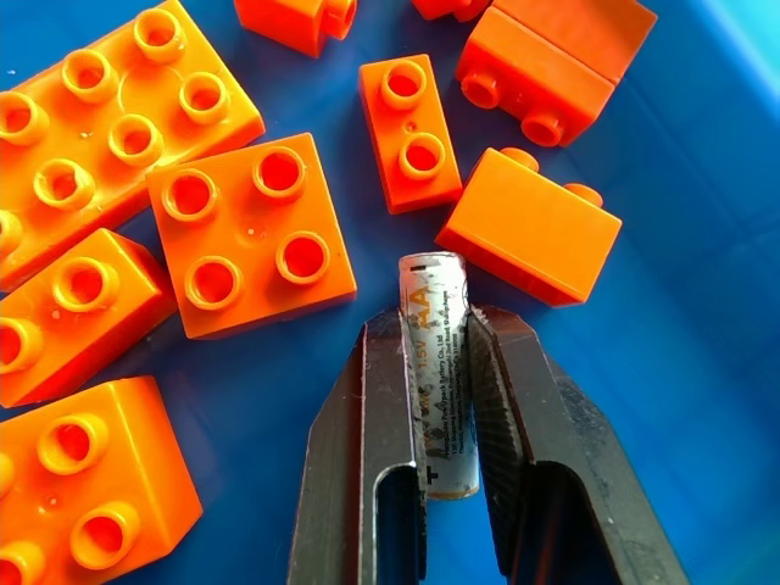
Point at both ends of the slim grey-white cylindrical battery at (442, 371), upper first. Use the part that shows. (430, 252) and (454, 499)
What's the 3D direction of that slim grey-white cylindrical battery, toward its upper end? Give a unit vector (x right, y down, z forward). x=-0.10, y=-0.99, z=-0.05
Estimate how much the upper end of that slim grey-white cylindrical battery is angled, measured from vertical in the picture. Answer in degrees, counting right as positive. -6
